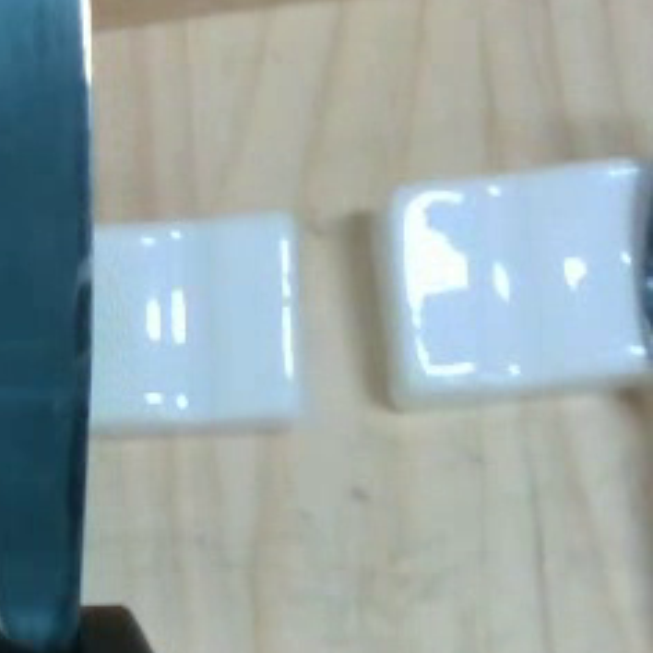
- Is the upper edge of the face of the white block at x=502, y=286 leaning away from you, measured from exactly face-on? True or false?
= true
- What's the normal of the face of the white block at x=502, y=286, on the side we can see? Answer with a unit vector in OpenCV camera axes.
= x=0.07, y=-0.17, z=-0.98
